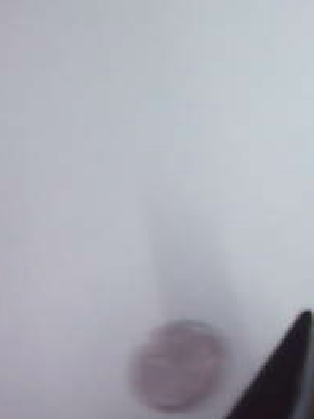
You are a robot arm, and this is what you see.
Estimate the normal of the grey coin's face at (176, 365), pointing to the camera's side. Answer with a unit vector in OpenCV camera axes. x=-0.14, y=-0.42, z=-0.90
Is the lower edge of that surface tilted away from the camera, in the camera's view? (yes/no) No.
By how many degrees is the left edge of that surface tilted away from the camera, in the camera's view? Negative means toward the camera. 7
